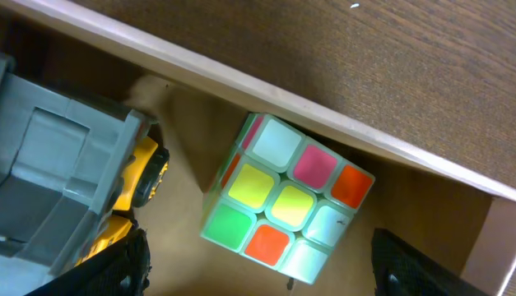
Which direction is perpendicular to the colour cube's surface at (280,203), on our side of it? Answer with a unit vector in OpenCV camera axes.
x=0.17, y=0.14, z=-0.98
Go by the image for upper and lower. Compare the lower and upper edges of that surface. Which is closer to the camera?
upper
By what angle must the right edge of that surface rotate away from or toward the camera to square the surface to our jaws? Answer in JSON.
{"turn": "toward", "degrees": 9}
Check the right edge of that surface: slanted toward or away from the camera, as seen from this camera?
away
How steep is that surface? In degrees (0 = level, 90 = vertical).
1 deg
